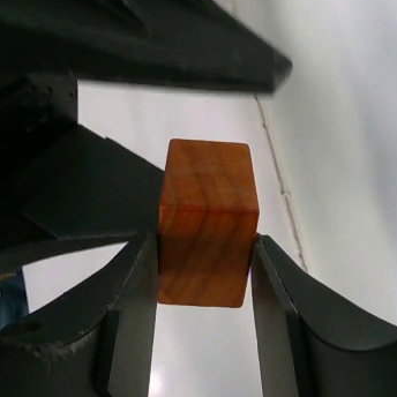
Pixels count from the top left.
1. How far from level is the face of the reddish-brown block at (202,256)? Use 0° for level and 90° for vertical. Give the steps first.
Normal (right, down, forward): [-0.02, 0.57, -0.82]
Up: [-0.74, 0.04, -0.68]
Result: 54 deg.
